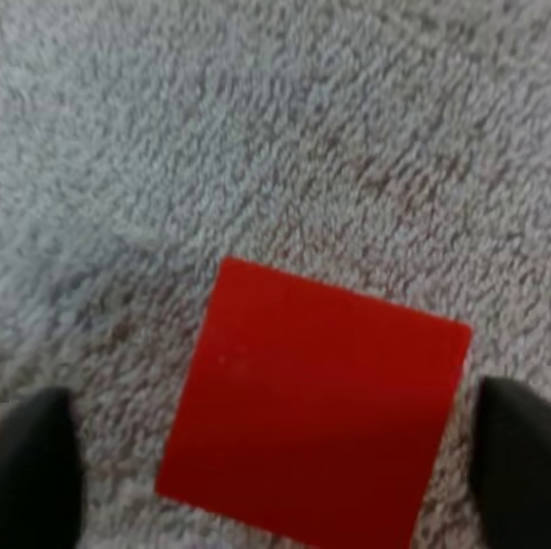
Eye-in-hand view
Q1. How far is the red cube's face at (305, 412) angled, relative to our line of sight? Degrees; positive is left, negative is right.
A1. 3

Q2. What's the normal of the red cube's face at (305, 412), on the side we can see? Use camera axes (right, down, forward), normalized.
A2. [-0.09, -0.04, -0.99]

